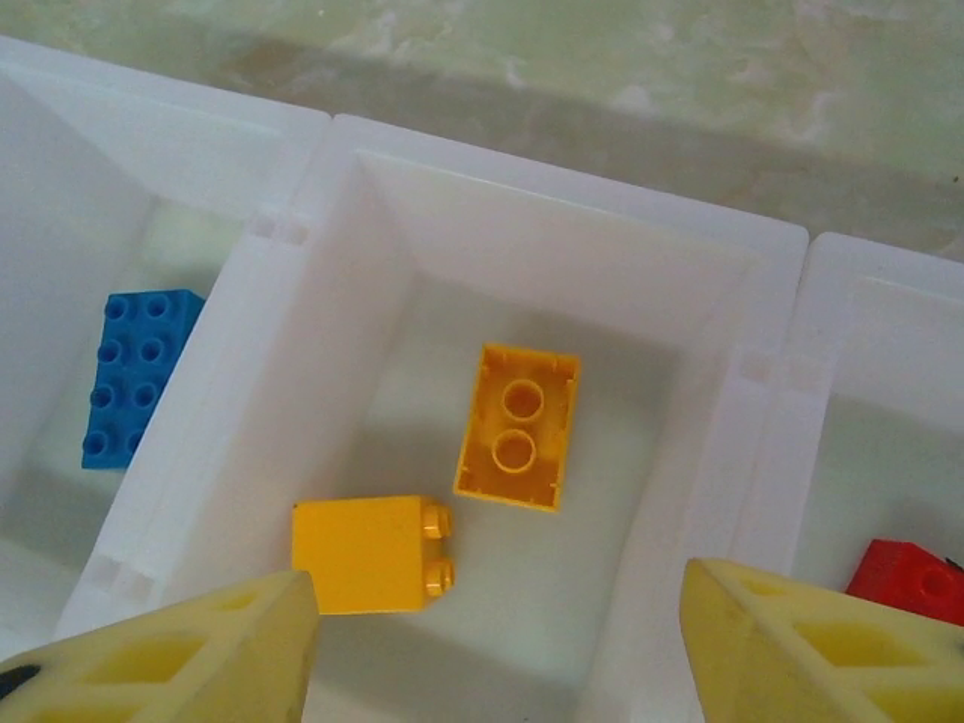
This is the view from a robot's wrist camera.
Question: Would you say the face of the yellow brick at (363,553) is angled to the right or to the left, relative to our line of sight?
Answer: Left.

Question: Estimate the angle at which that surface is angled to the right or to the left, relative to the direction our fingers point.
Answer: Left by 6°.

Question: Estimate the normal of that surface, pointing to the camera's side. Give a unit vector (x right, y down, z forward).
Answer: (-0.11, -0.23, -0.97)

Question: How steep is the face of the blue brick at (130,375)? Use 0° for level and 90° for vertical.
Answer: 1°.

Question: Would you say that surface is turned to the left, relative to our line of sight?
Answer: Yes.

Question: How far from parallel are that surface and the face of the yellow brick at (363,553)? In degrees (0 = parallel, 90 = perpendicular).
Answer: 3°.

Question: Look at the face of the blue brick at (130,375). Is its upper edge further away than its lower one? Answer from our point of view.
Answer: Yes.

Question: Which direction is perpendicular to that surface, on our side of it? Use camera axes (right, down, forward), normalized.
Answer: (-0.13, -0.27, -0.95)

